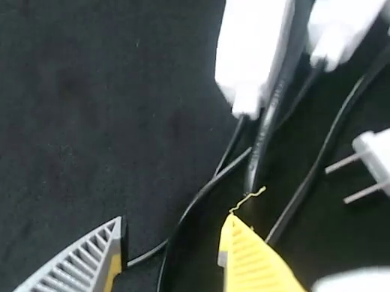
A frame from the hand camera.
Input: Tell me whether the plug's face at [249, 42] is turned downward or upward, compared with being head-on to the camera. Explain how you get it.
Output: Normal (right, down, forward): (-0.16, -0.15, -0.98)
Result: upward
